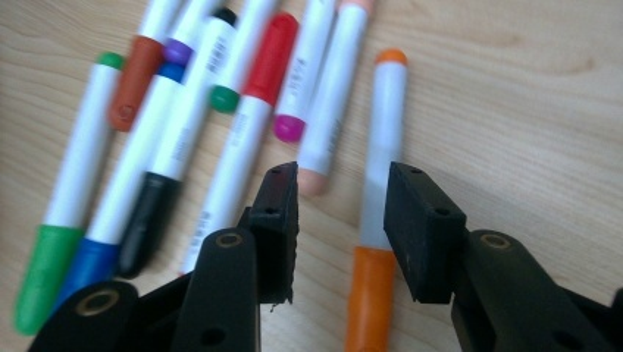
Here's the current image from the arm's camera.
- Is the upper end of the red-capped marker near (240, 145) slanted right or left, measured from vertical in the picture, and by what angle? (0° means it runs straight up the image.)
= 20 degrees right
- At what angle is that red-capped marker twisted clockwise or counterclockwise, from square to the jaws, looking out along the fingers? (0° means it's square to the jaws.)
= 19 degrees clockwise
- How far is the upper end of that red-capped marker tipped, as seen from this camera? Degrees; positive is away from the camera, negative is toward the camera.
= 12
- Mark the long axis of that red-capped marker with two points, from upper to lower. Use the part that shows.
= (289, 14) and (193, 274)
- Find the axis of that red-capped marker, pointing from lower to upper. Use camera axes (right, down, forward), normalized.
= (0.30, -0.94, 0.16)
